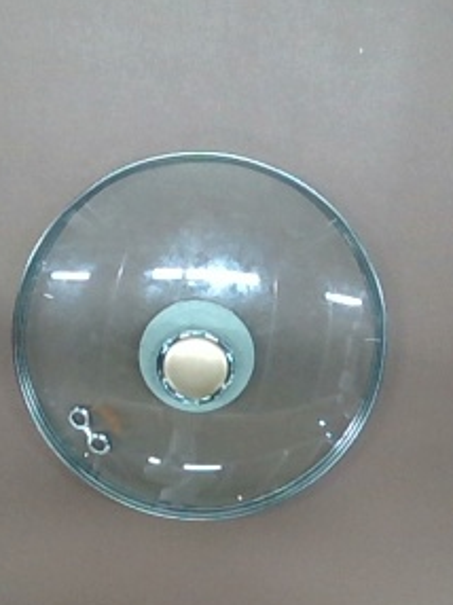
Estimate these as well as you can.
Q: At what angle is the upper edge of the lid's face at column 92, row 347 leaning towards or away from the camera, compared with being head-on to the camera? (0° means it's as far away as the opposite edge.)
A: 12° towards the camera
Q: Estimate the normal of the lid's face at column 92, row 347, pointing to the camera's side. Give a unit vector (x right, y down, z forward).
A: (0.03, 0.14, -0.99)
